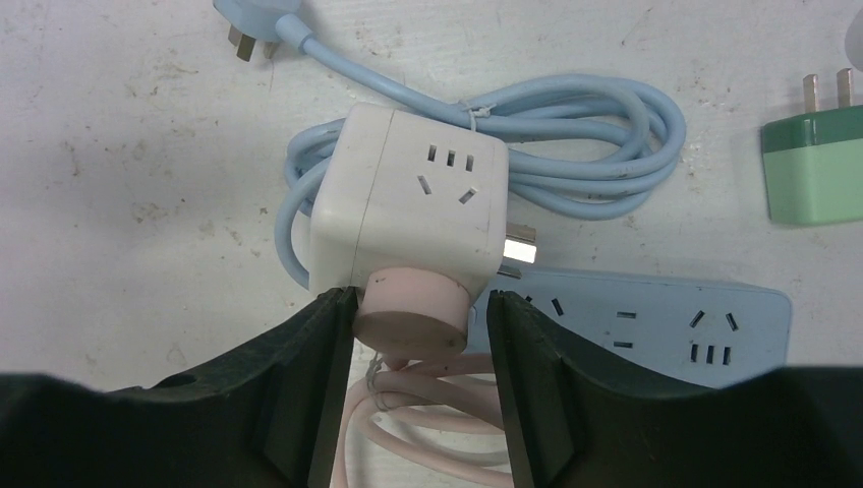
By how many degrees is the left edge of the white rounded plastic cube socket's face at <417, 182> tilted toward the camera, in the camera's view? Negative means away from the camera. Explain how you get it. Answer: Normal (right, down, forward): (0.20, -0.52, -0.83)
Result: 13
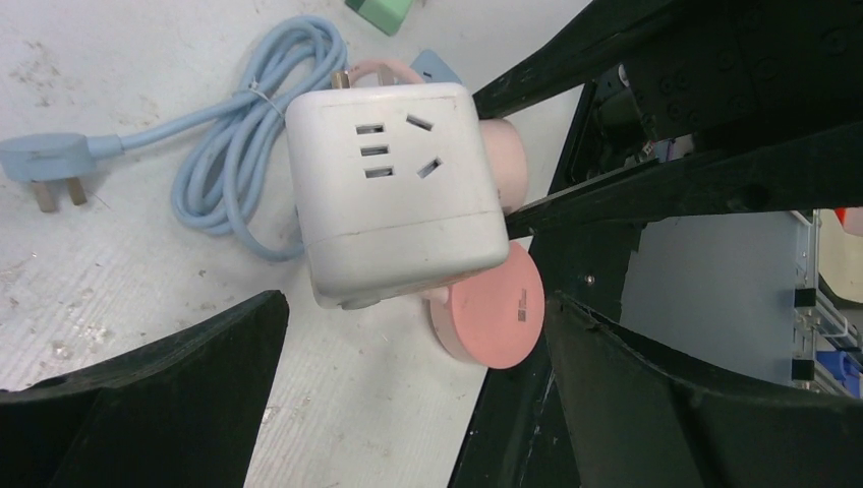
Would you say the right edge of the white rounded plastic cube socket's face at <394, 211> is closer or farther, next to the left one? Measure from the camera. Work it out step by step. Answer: Normal (right, down, forward): (0.27, -0.20, -0.94)
Result: farther
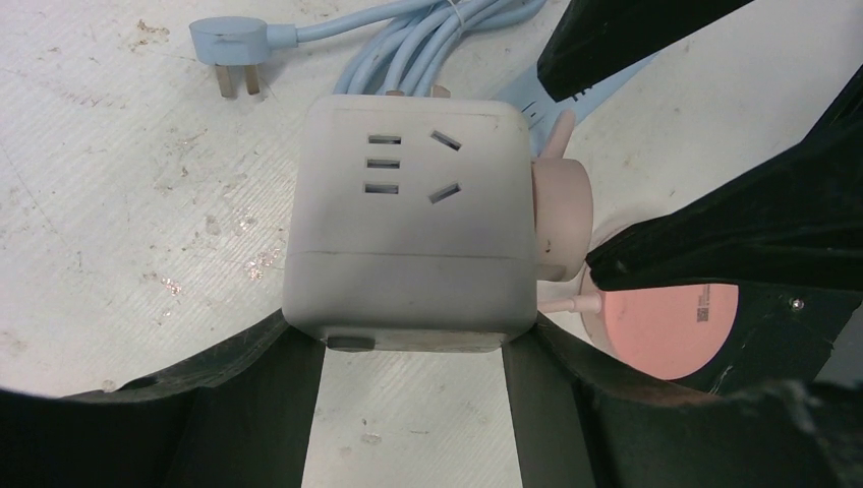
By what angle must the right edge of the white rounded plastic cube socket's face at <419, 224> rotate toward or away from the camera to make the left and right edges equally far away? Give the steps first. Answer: Normal (right, down, forward): (0.06, -0.31, -0.95)
Result: turn it toward the camera by 2°
